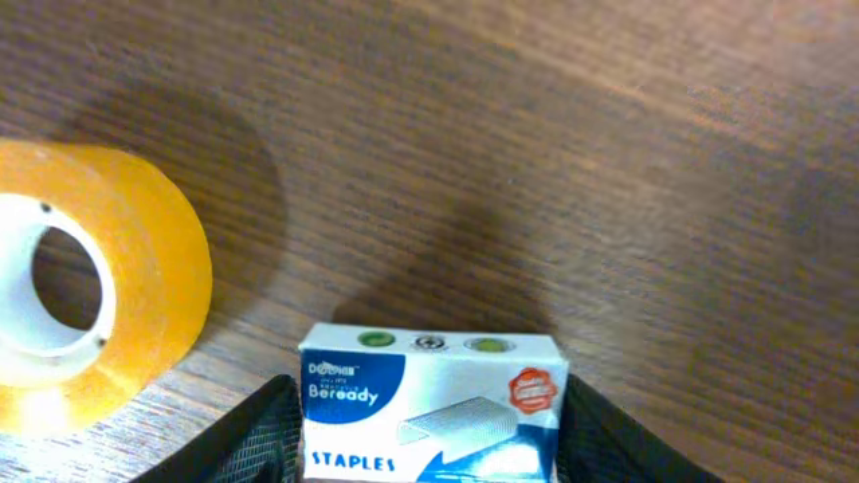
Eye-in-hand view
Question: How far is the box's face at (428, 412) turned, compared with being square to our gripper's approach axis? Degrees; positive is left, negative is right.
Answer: 2

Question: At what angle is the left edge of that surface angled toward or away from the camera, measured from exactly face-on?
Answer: Away from the camera by 3°.

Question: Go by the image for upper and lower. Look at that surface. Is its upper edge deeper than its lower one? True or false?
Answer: False.

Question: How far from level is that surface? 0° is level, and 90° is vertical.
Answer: 3°.

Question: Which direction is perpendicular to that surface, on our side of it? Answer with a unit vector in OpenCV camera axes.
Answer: [-0.04, 0.18, -0.98]

